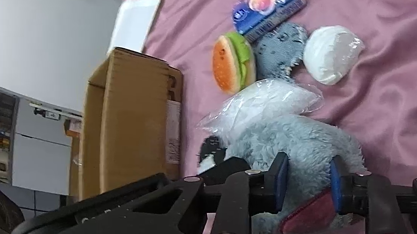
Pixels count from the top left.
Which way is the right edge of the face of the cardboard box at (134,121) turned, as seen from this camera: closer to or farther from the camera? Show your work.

Normal (right, down, forward): x=0.47, y=-0.18, z=-0.86
Result: farther

